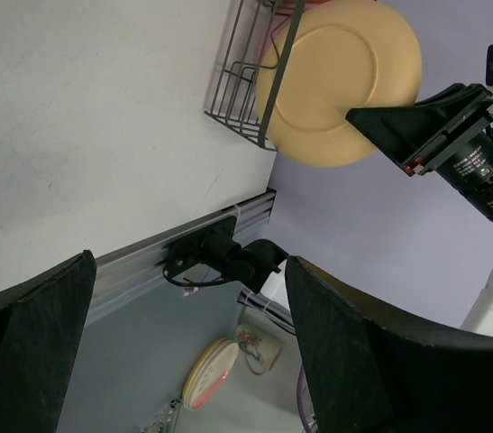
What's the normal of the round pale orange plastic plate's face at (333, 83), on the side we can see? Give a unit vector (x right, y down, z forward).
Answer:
(-0.42, 0.19, -0.89)
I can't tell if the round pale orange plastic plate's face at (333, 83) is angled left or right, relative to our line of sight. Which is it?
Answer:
left
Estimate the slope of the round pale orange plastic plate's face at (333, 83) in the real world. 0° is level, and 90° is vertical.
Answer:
86 degrees
